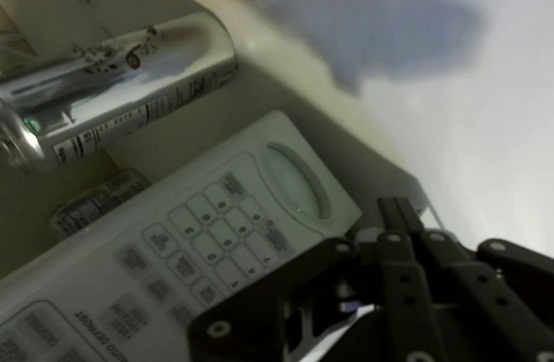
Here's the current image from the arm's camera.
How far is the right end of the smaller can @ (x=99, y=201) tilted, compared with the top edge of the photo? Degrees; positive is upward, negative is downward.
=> 32
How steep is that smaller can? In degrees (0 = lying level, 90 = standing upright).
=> 83°
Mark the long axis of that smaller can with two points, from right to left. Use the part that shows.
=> (x=142, y=174) and (x=51, y=231)
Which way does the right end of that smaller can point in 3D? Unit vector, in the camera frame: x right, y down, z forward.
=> [0.68, -0.56, 0.47]
